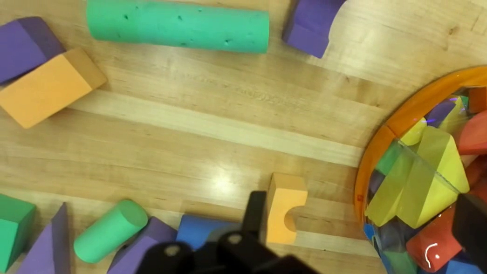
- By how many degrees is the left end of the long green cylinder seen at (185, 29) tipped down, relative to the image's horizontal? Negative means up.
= -2
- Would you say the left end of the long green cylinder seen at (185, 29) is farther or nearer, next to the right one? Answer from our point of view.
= Farther
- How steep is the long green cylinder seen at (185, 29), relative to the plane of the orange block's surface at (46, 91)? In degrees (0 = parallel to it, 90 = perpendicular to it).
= 6°
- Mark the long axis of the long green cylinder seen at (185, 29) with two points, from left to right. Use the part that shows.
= (88, 26) and (269, 32)
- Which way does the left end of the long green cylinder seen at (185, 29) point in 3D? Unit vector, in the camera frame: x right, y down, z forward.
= (-1.00, 0.00, 0.09)
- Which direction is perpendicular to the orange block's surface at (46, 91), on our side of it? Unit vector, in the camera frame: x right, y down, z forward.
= (0.01, 0.36, -0.93)
